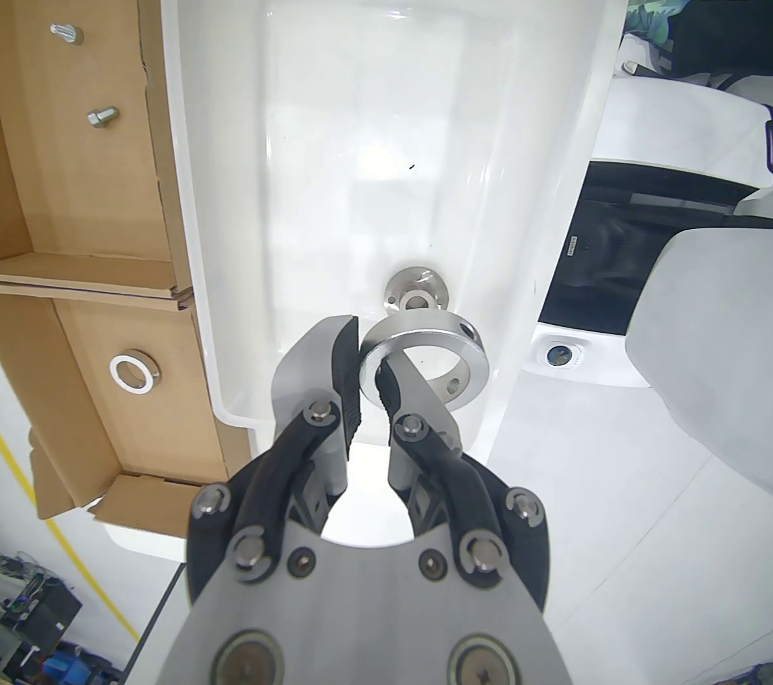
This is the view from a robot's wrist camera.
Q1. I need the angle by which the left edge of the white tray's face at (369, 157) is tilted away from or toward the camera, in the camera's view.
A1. 4° away from the camera

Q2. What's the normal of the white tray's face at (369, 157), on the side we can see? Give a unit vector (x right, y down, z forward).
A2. (-0.03, 0.44, -0.90)

